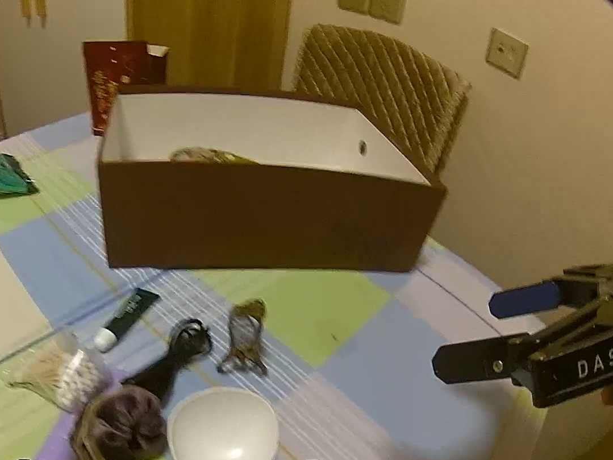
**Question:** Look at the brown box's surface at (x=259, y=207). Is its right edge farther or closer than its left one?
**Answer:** Farther.

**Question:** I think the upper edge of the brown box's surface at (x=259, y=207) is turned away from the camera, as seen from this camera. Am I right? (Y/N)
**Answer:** N

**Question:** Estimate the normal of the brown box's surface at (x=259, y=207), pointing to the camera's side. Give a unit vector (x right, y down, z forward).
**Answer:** [0.26, 0.60, -0.75]

